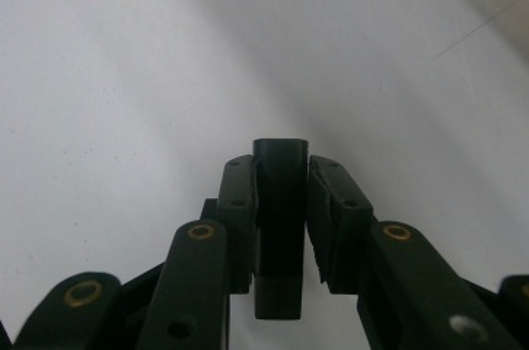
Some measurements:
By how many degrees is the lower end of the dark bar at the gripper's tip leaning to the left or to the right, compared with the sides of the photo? 2 degrees left
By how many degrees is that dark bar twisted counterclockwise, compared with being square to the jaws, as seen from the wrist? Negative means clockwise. -2
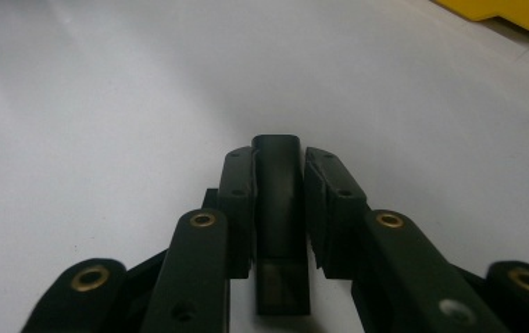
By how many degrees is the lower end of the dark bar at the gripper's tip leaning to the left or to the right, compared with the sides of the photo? 2 degrees right
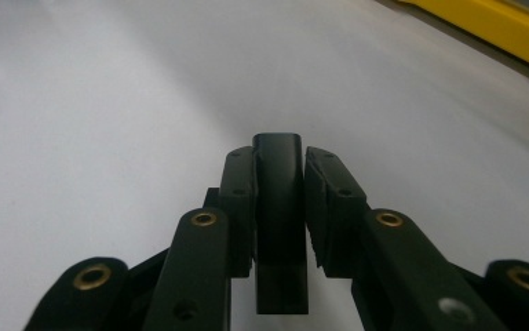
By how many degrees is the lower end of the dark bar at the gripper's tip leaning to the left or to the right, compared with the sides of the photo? 3 degrees right
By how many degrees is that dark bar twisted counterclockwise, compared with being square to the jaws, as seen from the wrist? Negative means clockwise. 2
